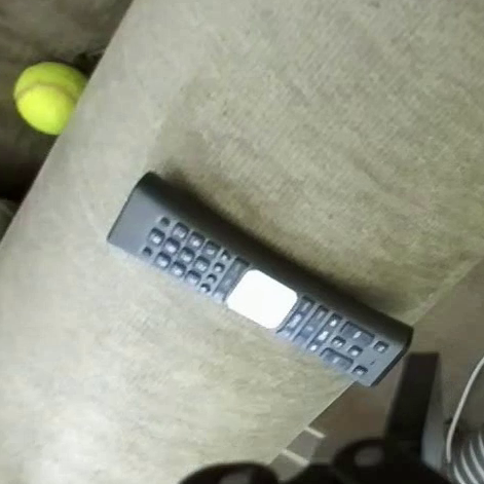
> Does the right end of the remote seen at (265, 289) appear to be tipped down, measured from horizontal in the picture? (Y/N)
Y
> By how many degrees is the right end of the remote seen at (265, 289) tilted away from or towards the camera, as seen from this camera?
4° away.
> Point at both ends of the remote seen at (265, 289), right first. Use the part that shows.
(395, 366) and (122, 204)
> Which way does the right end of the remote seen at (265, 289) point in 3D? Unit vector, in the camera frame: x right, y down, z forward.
[0.84, 0.54, 0.02]
